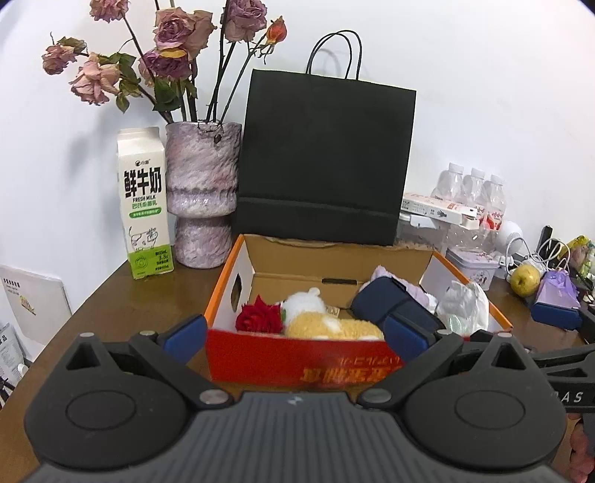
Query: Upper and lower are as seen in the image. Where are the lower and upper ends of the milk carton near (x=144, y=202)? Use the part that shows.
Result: (x=151, y=276) and (x=144, y=127)
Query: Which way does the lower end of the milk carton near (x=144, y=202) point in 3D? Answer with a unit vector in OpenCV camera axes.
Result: (-0.08, 0.94, 0.33)
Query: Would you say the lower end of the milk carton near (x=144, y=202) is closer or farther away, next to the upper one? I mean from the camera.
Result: farther away
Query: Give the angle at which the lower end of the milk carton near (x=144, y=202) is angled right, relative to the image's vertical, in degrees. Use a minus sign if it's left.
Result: 3
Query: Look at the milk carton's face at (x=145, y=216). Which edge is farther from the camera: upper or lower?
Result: lower
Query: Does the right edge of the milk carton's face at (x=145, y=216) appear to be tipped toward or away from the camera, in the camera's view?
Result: away
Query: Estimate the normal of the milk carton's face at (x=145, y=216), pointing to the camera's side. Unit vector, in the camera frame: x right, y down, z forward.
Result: (0.62, 0.32, -0.71)
